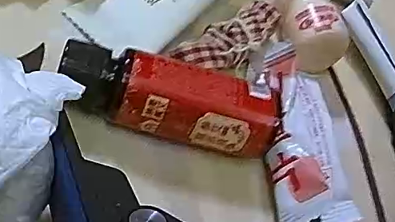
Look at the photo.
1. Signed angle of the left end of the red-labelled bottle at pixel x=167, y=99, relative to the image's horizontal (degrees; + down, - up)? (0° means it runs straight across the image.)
-18
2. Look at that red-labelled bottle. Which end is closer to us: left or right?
The left end.
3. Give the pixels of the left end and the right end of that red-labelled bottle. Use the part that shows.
x=59, y=64 and x=274, y=132
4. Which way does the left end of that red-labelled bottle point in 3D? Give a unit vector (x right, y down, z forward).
x=-0.93, y=-0.30, z=-0.23
